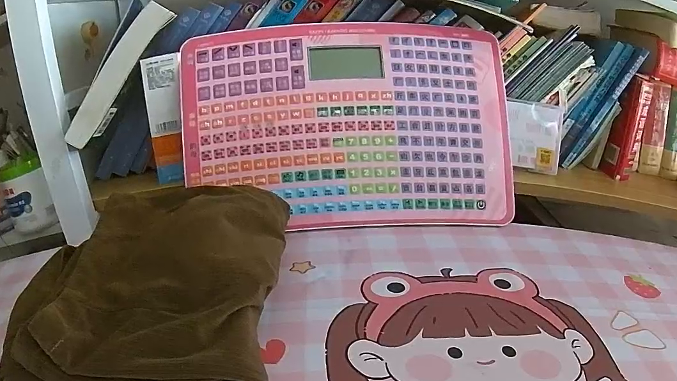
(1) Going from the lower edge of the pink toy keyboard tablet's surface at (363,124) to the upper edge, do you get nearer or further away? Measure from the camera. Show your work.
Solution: Normal (right, down, forward): (0.06, -0.11, -0.99)
Result: Further away
